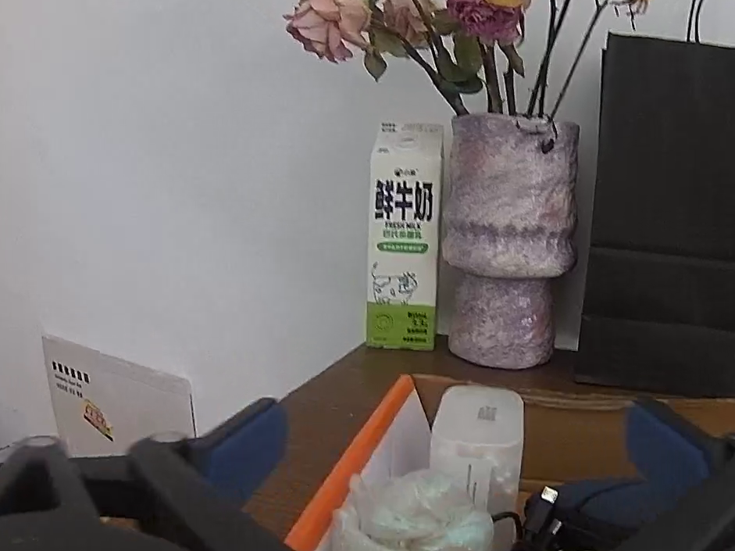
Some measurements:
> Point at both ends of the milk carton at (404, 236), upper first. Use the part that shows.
(406, 122) and (403, 349)
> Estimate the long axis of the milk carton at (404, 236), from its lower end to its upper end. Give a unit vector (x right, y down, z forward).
[0.00, -0.99, -0.17]
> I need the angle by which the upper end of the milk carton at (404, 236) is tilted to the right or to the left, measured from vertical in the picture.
1° right
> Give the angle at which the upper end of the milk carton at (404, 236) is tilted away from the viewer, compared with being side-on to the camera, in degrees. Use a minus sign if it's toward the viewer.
-6
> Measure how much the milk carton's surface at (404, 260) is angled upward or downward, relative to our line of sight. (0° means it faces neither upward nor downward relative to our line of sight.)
9° down
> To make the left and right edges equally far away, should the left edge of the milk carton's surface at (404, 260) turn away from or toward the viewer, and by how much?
Turn it 8° toward the viewer
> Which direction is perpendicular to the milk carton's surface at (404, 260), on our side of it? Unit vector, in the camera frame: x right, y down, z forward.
[-0.20, 0.18, -0.96]
